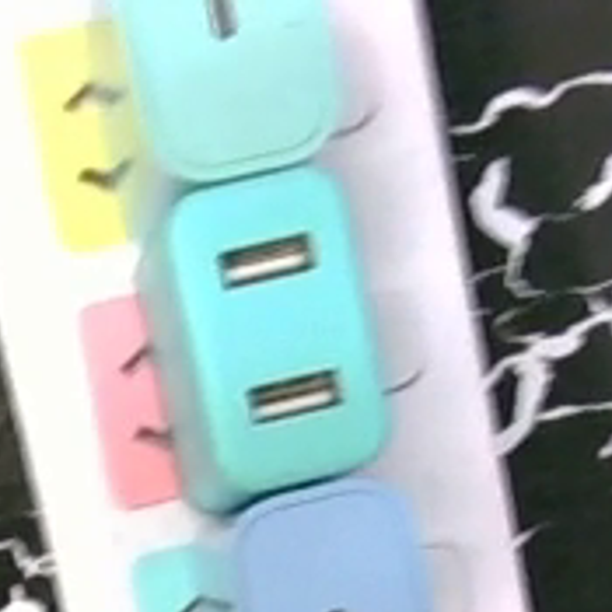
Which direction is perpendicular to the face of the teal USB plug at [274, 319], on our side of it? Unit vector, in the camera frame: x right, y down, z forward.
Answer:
[0.17, -0.21, -0.96]
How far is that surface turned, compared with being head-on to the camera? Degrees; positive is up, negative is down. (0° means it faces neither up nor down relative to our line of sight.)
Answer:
12
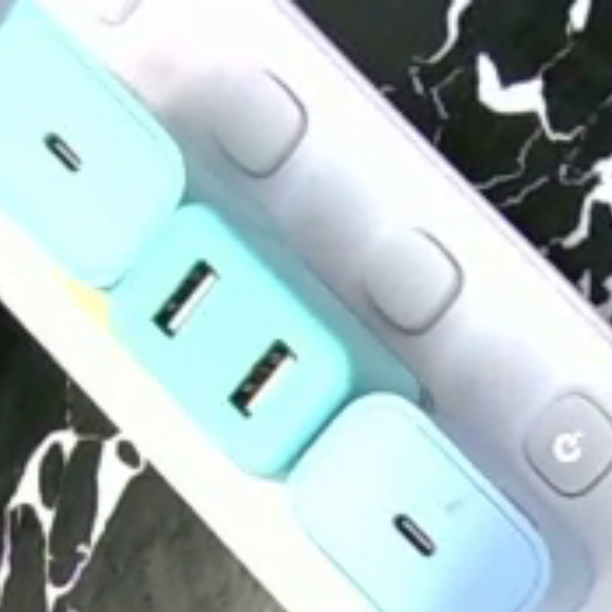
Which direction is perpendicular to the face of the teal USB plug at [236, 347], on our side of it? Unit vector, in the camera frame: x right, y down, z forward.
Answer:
[-0.38, -0.21, -0.90]
